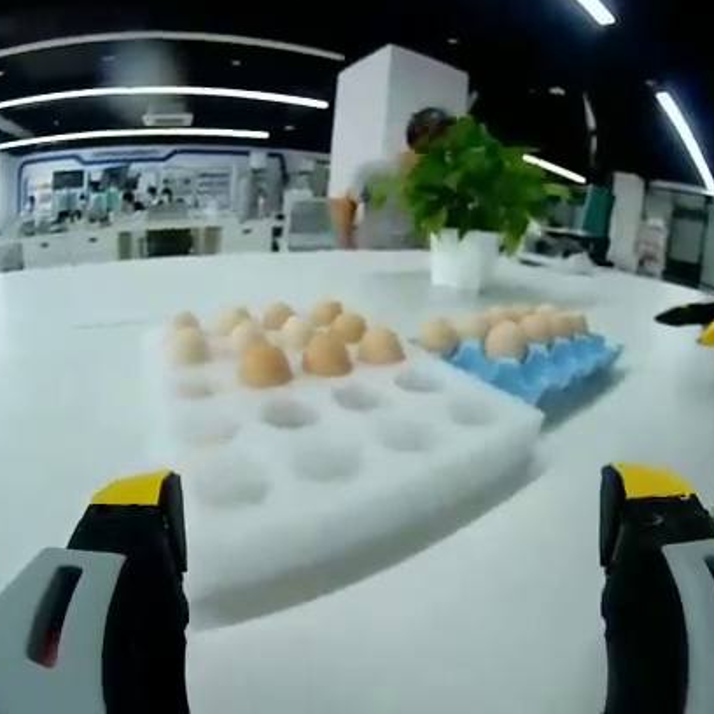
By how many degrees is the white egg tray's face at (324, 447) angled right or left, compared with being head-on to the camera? 3° right.
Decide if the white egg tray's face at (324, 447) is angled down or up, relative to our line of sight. Up.
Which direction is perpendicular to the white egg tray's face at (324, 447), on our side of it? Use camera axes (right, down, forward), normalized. [0.08, -0.90, -0.43]
